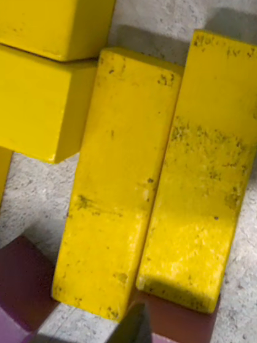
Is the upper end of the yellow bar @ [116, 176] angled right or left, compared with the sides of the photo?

Right

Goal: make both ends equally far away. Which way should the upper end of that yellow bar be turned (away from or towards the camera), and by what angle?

Turn it away from the camera by 25°

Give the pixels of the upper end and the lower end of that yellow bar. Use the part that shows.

[145, 55] and [84, 316]

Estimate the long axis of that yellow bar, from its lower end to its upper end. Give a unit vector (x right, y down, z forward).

x=0.21, y=-0.90, z=-0.38

